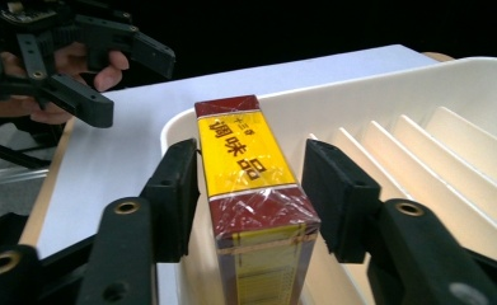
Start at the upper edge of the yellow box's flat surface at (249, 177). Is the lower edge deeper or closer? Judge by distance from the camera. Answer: closer
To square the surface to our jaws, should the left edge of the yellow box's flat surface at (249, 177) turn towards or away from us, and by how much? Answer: turn it towards us by 2°
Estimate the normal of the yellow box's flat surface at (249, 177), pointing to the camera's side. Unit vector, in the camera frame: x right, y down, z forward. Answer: (0.03, -0.72, -0.69)
